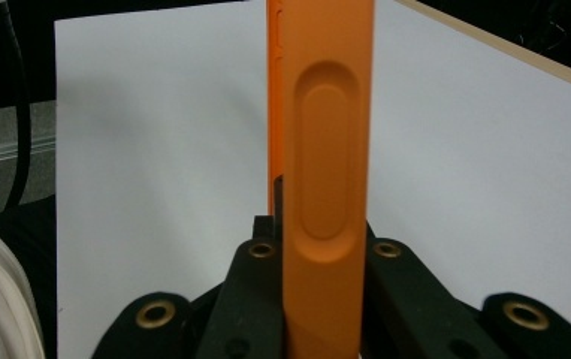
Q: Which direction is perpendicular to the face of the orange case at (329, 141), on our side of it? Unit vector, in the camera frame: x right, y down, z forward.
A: x=0.00, y=0.24, z=-0.97
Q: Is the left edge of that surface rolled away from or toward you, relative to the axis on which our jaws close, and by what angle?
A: away by 1°
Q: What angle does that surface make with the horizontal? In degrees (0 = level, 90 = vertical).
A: 58°
